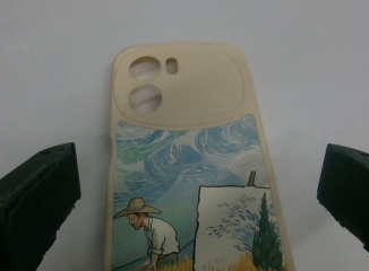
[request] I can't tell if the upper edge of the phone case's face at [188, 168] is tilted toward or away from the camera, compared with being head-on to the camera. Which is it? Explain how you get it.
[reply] Normal (right, down, forward): x=0.05, y=-0.40, z=-0.91
Result: away
